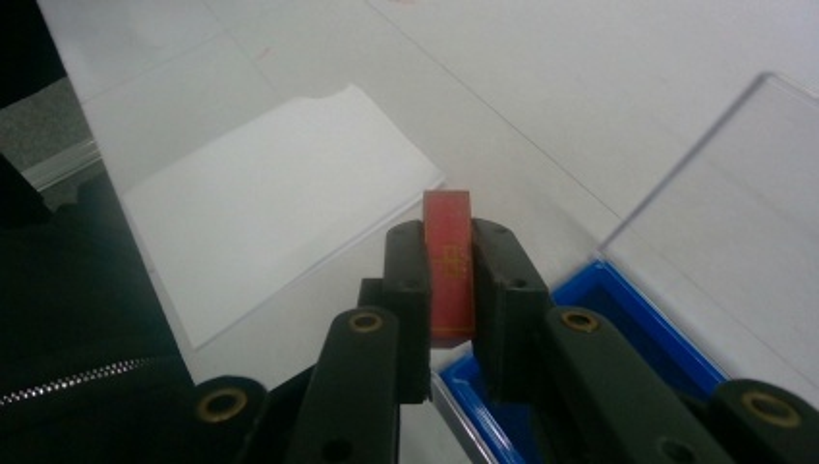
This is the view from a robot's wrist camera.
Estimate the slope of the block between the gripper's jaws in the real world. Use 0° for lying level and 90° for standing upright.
4°
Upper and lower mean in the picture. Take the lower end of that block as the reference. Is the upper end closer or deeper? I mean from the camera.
Deeper
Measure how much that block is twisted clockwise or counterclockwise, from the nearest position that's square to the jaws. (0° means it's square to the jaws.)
0°
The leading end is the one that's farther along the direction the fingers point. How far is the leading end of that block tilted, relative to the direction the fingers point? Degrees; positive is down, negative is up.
-47
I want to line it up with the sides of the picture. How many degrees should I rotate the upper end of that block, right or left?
Turn it 2° right
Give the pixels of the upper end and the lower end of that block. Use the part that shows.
(446, 189) and (452, 347)
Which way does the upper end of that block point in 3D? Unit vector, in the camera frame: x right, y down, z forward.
[0.00, -0.91, 0.42]
